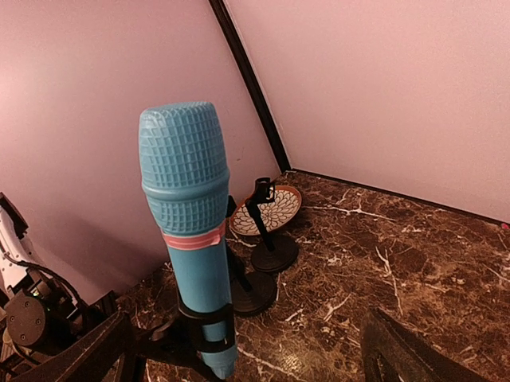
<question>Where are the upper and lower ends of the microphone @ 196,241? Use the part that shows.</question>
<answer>177,103 and 225,378</answer>
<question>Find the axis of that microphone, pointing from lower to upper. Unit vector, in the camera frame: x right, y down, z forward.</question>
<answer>x=-0.02, y=-0.89, z=-0.45</answer>
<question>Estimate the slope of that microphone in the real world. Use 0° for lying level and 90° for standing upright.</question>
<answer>70°</answer>
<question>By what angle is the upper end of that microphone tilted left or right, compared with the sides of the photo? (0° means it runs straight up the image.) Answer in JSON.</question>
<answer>{"direction": "left", "degrees": 10}</answer>
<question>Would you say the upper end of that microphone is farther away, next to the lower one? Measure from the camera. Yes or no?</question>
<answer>no</answer>
